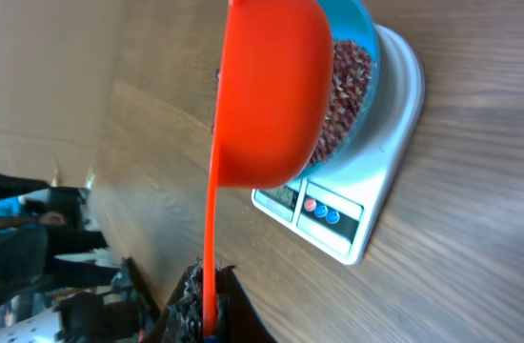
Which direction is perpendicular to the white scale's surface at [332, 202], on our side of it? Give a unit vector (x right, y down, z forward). (-0.72, 0.01, -0.69)
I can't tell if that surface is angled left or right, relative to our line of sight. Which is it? Left.
